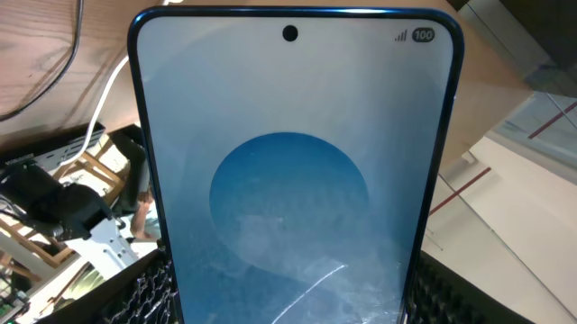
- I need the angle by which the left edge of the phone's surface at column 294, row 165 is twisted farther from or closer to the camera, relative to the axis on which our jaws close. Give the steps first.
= Normal (right, down, forward): (-0.06, 0.37, -0.93)
Line between the fingertips: (1.00, 0.01, -0.01)
Result: Farther by 3 degrees.
